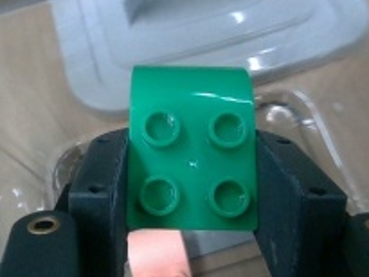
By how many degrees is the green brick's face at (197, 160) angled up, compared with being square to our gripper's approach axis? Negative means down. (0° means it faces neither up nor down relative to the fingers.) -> 22
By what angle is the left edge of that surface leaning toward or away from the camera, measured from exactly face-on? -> Toward by 6°.
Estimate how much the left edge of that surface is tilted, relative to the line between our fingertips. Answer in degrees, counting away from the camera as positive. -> 2
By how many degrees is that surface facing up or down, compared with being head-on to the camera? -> Up by 2°.
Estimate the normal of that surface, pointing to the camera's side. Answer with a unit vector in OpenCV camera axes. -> (0.07, -0.10, -0.99)
